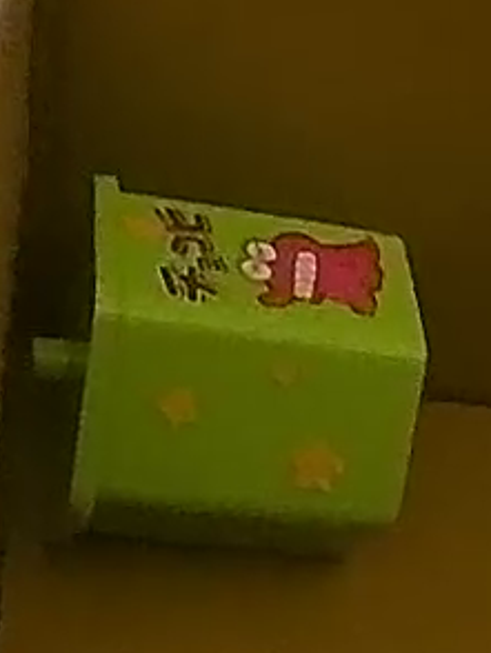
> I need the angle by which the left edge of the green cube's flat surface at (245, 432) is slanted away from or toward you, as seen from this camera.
7° toward me
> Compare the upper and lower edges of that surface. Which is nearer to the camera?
the upper edge
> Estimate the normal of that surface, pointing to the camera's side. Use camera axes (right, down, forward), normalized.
[0.11, 0.36, -0.92]
